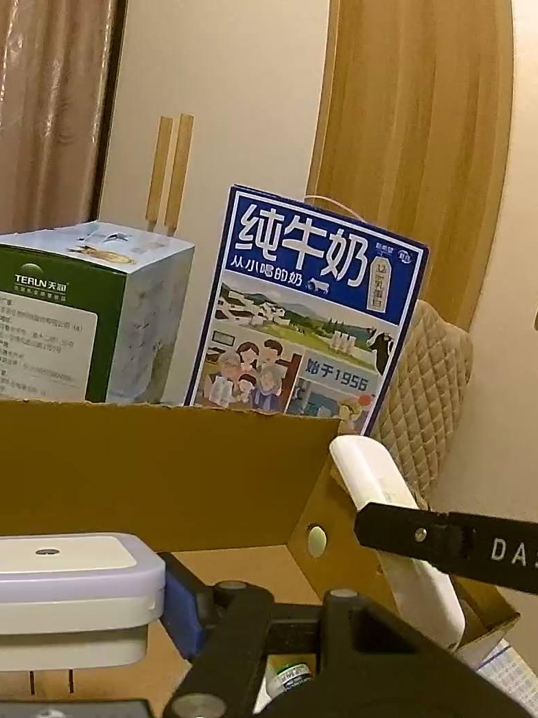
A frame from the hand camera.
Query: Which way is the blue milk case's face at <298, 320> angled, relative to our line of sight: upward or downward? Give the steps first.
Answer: Normal (right, down, forward): [-0.06, 0.27, -0.96]
Result: down
